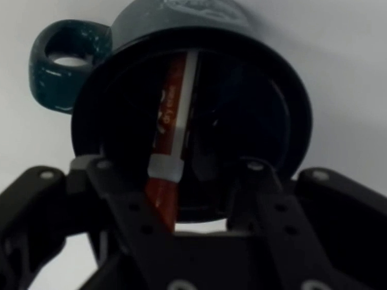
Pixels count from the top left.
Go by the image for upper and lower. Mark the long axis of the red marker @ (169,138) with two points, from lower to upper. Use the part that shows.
(155,228) and (183,51)

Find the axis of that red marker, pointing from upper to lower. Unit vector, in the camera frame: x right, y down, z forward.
[-0.15, 0.97, -0.18]

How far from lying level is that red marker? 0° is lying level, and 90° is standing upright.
47 degrees.

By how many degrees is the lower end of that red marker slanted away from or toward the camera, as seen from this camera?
Toward the camera by 11 degrees.

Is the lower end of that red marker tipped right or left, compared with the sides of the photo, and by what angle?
Left by 9 degrees.

